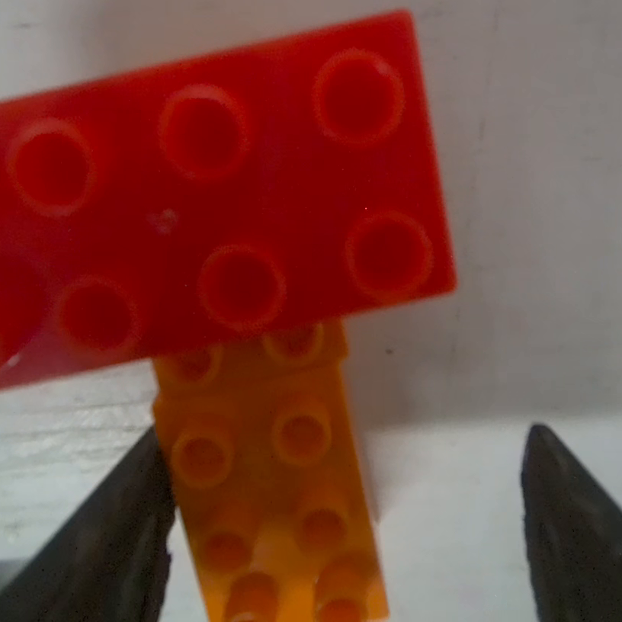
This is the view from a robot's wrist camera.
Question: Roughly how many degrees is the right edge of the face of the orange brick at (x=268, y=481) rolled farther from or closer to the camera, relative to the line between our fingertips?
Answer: Farther by 5 degrees

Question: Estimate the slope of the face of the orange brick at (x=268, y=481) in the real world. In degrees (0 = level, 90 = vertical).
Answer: 2 degrees

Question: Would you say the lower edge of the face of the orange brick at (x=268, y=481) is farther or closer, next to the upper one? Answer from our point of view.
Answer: Farther

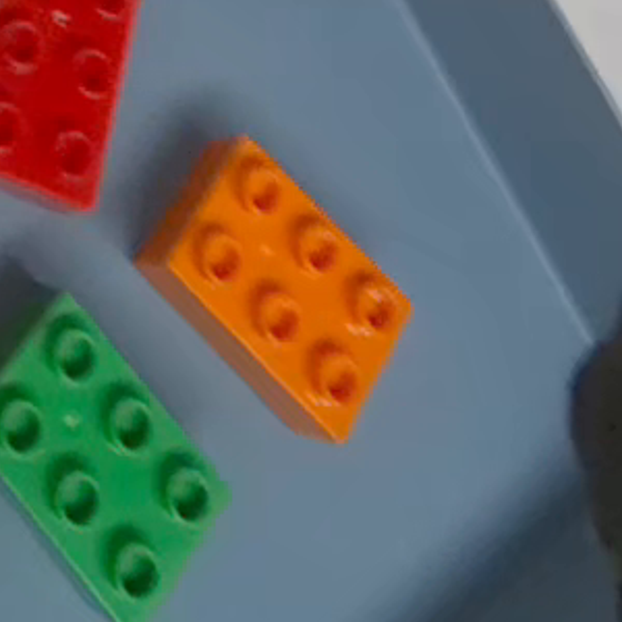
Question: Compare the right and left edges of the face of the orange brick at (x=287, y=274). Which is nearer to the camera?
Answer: Left

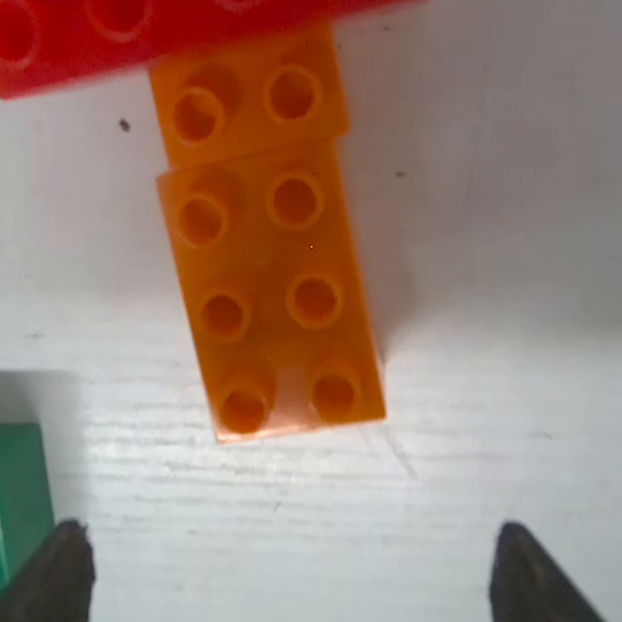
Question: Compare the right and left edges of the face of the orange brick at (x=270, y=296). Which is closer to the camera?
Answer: Right

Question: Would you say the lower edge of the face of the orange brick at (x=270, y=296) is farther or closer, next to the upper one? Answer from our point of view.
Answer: Farther

